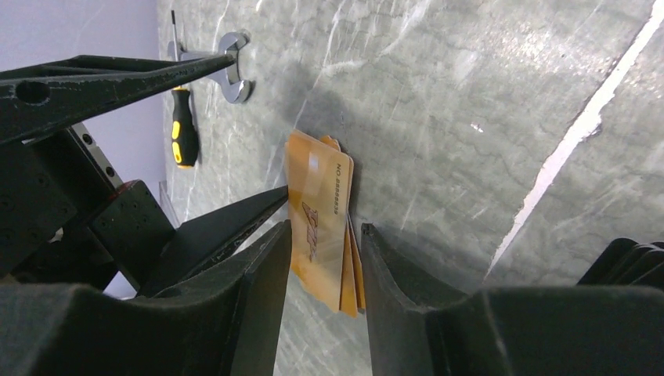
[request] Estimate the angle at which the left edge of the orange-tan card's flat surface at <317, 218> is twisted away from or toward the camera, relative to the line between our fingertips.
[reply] Away by 52 degrees
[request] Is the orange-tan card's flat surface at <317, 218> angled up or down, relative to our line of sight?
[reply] Down
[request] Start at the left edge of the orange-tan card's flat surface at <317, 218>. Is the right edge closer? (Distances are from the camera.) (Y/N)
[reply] Y
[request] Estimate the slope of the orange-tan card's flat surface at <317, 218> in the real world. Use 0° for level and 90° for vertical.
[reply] 2 degrees
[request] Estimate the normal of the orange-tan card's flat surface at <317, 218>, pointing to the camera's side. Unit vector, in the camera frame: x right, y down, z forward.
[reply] [-0.80, 0.16, -0.58]
